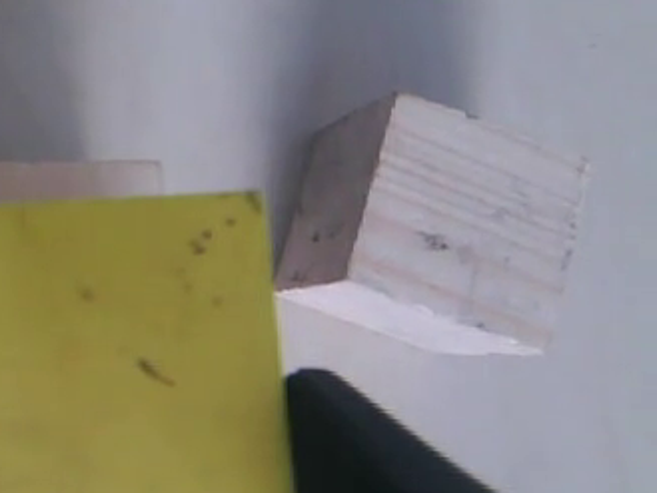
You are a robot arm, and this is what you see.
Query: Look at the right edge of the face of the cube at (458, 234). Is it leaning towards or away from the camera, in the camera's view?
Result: away
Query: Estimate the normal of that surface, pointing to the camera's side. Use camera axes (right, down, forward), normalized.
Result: x=0.37, y=-0.11, z=-0.92
